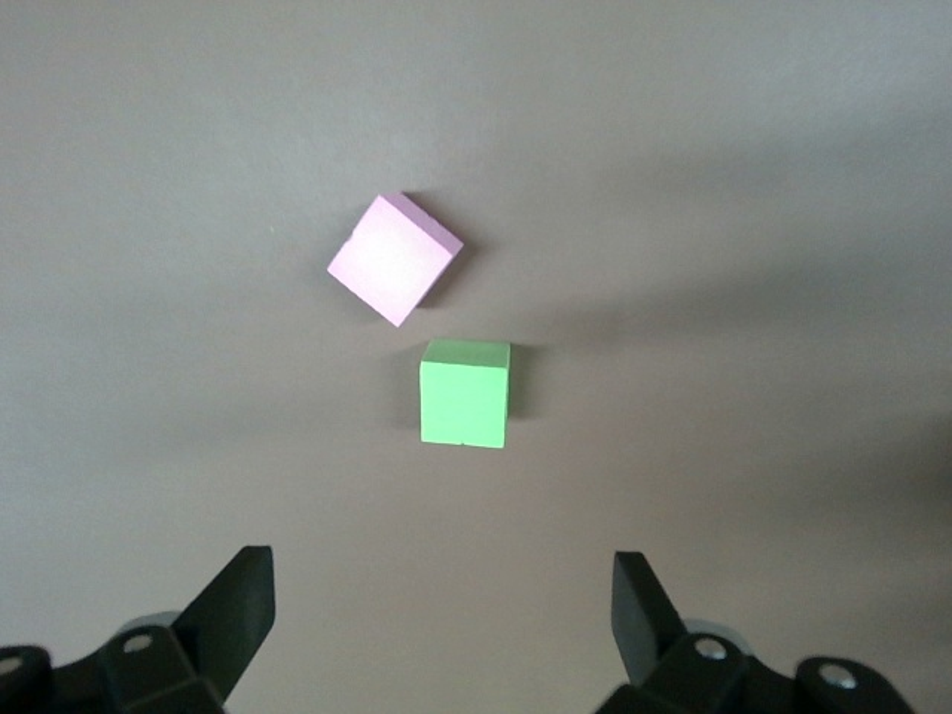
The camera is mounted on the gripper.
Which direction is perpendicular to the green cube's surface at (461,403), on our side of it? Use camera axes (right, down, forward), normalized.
x=-0.11, y=0.30, z=-0.95
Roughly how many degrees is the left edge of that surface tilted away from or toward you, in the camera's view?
away by 8 degrees
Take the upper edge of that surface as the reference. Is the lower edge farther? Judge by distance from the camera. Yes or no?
yes
